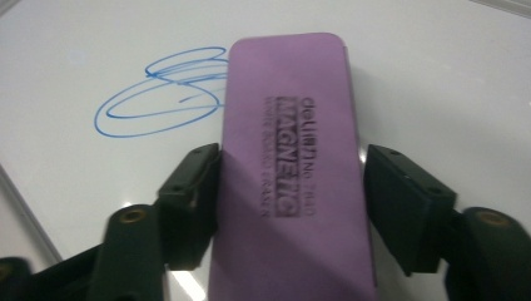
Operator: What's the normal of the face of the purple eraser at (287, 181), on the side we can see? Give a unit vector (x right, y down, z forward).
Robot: (-0.12, -0.35, -0.93)
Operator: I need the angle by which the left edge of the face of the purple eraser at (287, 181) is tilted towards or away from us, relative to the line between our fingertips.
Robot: 8 degrees away
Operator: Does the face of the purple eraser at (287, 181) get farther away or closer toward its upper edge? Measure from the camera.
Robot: farther away
